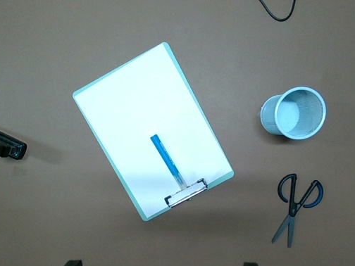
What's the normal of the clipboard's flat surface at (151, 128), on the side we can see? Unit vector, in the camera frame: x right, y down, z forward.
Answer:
(-0.03, 0.00, -1.00)
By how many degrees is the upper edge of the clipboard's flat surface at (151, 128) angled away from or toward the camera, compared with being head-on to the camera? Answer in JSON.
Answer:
{"direction": "away", "degrees": 1}
